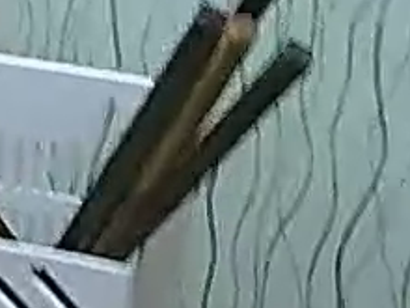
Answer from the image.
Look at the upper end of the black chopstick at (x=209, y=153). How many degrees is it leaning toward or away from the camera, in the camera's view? 45 degrees toward
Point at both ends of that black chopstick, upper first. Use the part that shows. (x=306, y=47) and (x=113, y=260)
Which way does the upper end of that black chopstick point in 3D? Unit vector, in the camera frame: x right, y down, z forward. (0.48, -0.53, -0.70)
